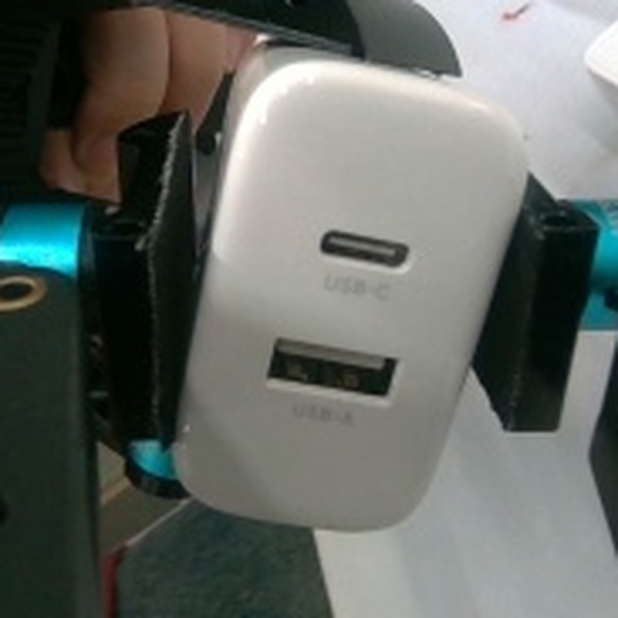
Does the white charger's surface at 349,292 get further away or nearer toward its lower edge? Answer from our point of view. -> Further away.
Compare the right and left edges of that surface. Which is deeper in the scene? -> Right.
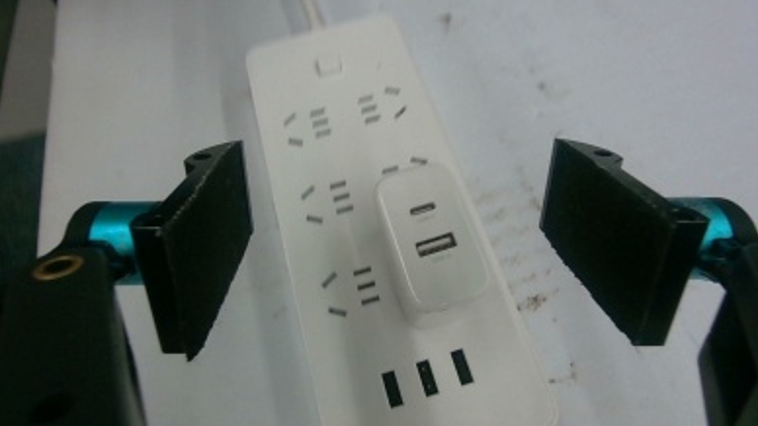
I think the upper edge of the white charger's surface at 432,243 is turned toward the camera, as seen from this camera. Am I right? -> No.
